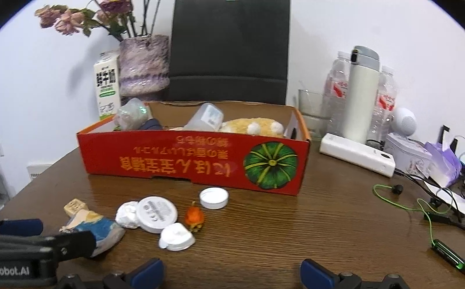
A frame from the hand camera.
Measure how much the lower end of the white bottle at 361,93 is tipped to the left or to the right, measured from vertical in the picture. 8 deg to the left
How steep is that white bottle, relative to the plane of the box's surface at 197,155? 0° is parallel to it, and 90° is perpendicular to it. 3 deg
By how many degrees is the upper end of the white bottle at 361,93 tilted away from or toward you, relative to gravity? 1 deg toward me
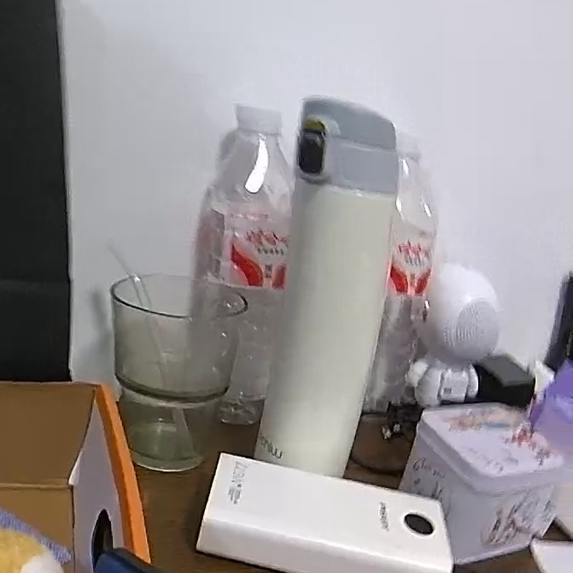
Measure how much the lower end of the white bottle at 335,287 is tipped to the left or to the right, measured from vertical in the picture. 7 deg to the left
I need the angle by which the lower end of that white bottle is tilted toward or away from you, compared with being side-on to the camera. 16 deg away from me
